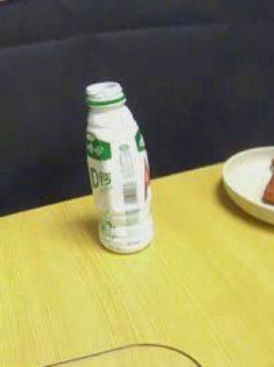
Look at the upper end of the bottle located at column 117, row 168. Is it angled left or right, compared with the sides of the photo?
Left.
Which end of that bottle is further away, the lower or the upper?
Lower.
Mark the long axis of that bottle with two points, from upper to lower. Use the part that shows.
column 101, row 82 and column 126, row 254
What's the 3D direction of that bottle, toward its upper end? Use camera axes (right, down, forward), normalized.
(-0.08, -0.95, -0.31)
